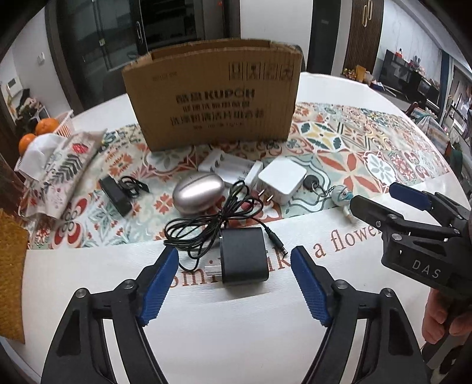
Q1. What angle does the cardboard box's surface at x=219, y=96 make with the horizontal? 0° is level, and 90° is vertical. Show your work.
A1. Normal (right, down, forward): (0.08, 0.81, -0.57)
Up: (-0.02, -0.60, -0.80)
Result: 88°

